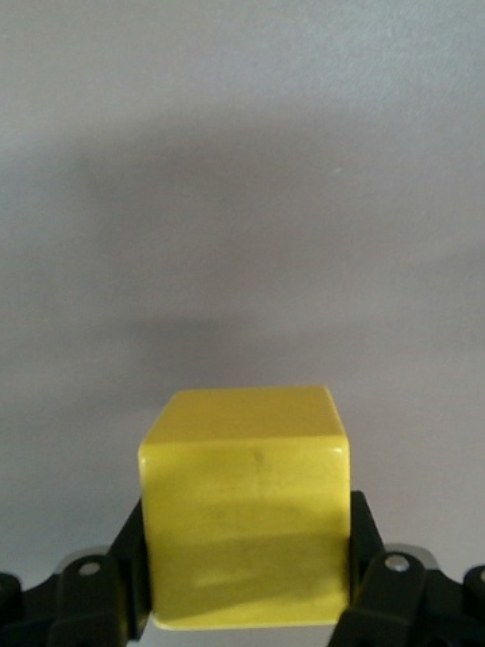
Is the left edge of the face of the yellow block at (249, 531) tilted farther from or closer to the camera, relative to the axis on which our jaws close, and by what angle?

0 degrees.

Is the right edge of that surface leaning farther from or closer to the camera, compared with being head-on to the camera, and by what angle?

Closer by 3 degrees.

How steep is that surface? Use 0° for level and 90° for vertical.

19 degrees.

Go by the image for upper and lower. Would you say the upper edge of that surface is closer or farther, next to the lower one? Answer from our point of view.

Closer.

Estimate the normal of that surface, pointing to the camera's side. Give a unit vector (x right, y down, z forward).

x=-0.07, y=0.08, z=-0.99

